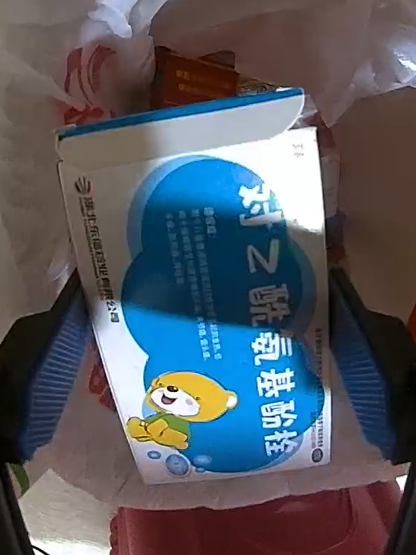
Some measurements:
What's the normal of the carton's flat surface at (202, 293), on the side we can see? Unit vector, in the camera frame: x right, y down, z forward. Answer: (-0.02, 0.40, -0.92)
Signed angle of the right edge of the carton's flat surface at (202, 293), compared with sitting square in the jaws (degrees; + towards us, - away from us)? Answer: 2
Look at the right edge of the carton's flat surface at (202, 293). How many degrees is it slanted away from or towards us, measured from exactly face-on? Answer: 2 deg towards us
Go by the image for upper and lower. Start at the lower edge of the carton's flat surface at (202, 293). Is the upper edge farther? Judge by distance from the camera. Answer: No
